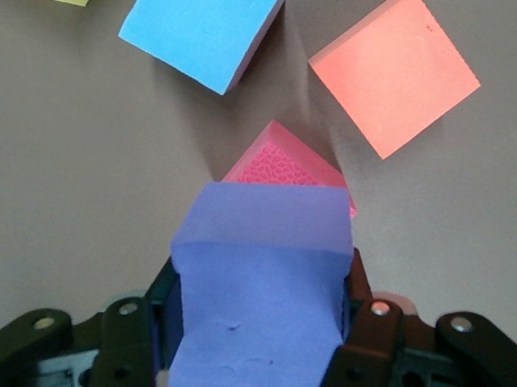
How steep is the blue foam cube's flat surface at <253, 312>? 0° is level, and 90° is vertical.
3°
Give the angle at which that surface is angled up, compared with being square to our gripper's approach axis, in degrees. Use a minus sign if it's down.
-4
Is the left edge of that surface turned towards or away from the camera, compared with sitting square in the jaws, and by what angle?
2° away
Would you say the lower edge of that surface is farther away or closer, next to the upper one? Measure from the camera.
Farther away
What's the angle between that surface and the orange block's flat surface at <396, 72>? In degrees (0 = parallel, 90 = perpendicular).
3°
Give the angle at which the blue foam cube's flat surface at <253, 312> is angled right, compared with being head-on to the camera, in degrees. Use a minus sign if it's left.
-8
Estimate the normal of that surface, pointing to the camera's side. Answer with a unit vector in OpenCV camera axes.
(-0.11, 0.32, -0.94)
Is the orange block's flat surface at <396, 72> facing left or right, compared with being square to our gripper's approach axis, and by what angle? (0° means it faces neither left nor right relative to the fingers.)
1° right
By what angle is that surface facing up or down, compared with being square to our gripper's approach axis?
5° down
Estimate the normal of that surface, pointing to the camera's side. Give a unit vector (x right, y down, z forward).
(-0.07, 0.33, -0.94)
